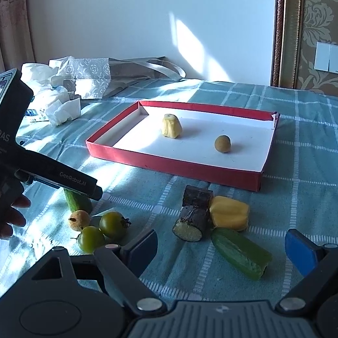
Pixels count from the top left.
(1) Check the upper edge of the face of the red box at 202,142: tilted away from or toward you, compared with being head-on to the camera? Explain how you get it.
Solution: Normal (right, down, forward): x=-0.15, y=-0.76, z=-0.63
Result: away
